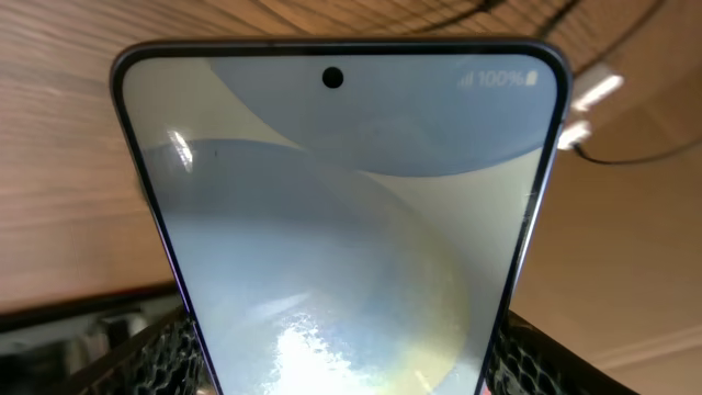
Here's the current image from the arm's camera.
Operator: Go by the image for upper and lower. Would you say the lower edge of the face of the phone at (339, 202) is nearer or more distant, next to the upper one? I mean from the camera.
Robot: More distant
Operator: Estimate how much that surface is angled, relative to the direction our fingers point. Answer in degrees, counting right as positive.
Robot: -4
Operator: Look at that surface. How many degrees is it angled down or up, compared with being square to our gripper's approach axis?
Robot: 4° down
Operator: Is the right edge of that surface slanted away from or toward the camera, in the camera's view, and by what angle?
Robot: 7° toward
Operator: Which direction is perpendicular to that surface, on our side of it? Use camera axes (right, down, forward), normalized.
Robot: [-0.07, 0.50, -0.87]
